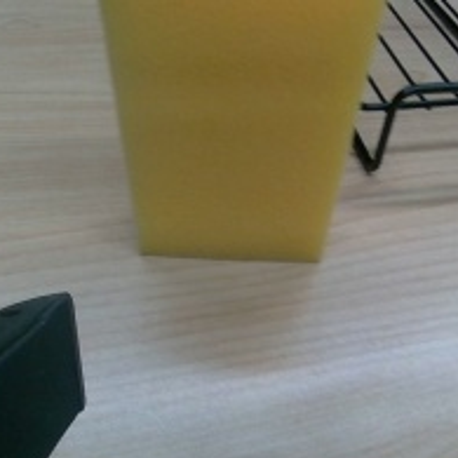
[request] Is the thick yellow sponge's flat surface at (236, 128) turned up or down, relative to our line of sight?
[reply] Down
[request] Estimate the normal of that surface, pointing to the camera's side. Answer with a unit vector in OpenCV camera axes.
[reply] [-0.02, 0.74, -0.67]
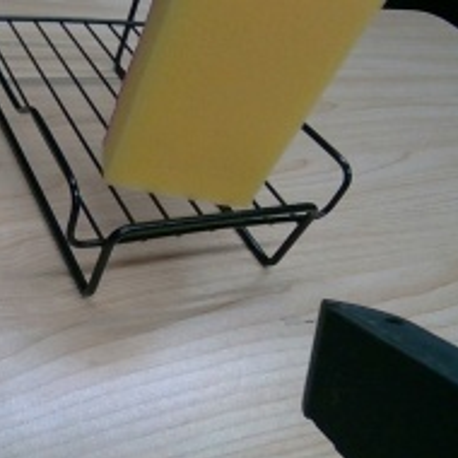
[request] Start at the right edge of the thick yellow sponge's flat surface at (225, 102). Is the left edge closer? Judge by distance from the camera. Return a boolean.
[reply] True
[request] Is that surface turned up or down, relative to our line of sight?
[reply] Down
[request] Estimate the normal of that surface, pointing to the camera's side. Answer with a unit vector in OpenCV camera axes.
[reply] [0.21, 0.68, -0.70]
